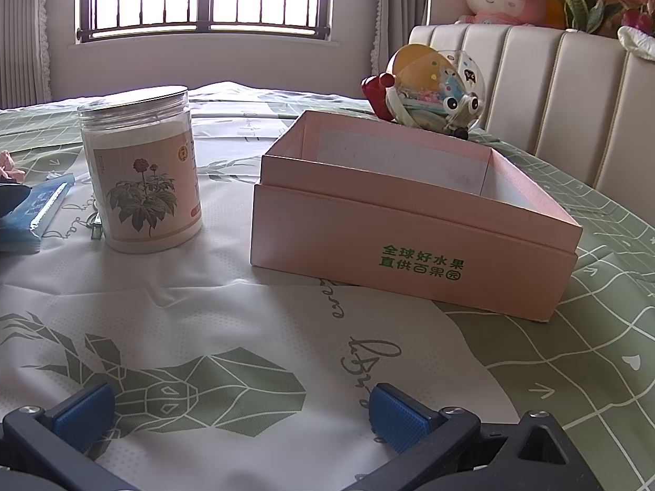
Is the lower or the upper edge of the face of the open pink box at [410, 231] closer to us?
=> upper
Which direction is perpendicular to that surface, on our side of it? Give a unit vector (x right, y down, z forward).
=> (-0.07, 0.39, -0.92)
